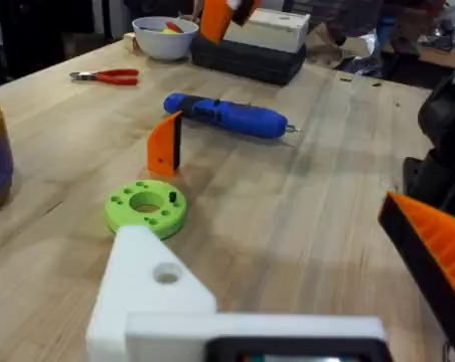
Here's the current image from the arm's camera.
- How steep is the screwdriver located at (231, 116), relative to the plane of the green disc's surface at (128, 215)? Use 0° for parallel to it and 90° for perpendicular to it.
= 1 degree
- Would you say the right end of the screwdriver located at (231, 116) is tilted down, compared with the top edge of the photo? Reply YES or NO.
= YES
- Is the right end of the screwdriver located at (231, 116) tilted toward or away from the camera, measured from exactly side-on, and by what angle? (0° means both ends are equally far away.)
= 16 degrees toward
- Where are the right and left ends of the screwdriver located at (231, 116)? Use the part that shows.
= (298, 131) and (164, 100)
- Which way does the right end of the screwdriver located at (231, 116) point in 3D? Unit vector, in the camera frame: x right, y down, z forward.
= x=0.94, y=0.27, z=-0.23
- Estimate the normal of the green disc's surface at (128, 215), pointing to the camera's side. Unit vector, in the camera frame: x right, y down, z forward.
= x=0.11, y=-0.80, z=-0.59
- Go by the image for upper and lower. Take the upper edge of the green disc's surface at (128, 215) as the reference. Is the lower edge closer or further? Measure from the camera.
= Closer
